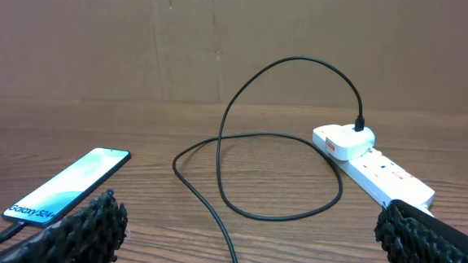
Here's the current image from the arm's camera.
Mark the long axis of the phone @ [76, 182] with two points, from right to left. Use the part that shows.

[124, 145] and [15, 228]

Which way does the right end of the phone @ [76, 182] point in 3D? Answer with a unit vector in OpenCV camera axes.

(0.34, -0.48, 0.81)

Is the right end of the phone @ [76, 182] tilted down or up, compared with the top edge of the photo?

Up

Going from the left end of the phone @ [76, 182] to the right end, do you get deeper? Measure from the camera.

Yes

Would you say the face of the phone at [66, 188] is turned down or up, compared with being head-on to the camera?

Up

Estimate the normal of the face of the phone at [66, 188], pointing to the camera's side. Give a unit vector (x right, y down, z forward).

(-0.07, -0.87, -0.49)

